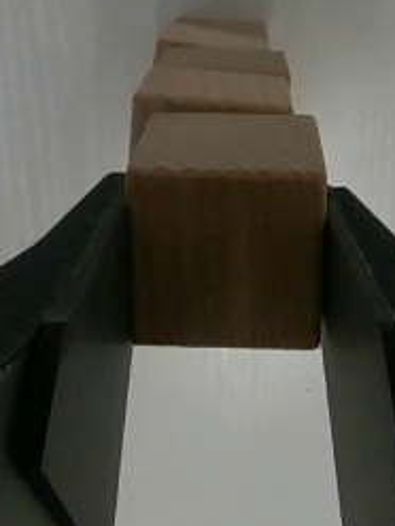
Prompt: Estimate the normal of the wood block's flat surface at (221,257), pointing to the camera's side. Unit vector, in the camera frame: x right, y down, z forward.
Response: (-0.09, 0.43, -0.90)

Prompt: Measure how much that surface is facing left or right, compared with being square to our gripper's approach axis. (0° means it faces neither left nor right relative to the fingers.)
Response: 4 degrees left.

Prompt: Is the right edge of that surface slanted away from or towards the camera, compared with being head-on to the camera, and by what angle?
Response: 4 degrees towards.

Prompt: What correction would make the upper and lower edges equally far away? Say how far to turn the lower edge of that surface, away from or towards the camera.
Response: Turn it 25 degrees towards the camera.

